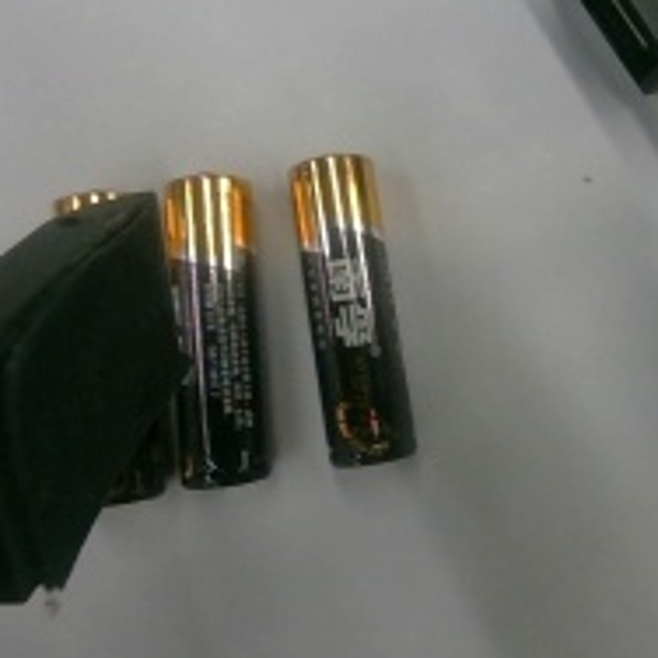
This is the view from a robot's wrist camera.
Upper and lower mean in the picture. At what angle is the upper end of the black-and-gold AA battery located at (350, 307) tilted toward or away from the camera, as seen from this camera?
6° away from the camera
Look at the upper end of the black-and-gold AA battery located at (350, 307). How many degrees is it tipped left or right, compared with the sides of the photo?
7° left
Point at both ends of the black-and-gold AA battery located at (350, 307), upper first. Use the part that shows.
(330, 155) and (370, 463)
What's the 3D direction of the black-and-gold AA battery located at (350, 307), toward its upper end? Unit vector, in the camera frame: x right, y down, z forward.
x=-0.13, y=-0.99, z=0.08
